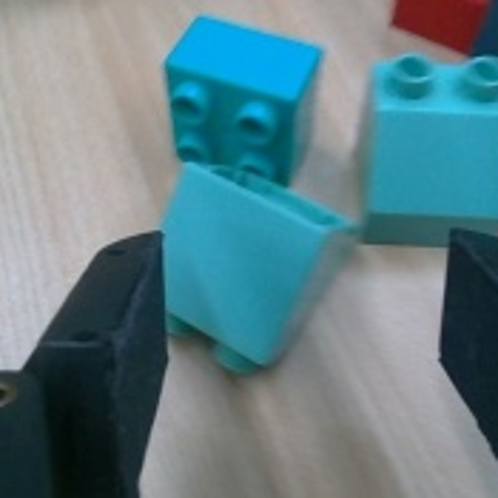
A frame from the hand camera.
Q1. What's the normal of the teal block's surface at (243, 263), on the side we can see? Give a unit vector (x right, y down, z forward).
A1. (-0.33, 0.09, -0.94)

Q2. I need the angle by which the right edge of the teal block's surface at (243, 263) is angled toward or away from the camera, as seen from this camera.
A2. 20 degrees toward

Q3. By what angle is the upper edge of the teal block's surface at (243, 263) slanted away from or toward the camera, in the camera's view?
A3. 7 degrees toward

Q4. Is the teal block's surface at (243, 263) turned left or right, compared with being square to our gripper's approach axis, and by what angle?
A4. 19 degrees left

